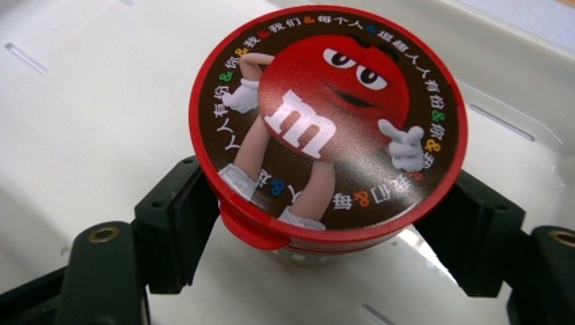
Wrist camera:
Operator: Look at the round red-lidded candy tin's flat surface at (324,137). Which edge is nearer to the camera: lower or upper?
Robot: Lower
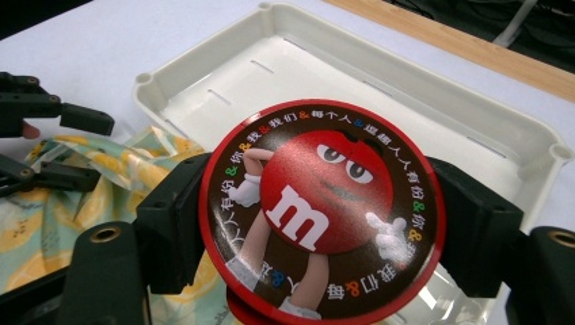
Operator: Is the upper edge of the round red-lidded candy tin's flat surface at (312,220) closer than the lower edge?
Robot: No
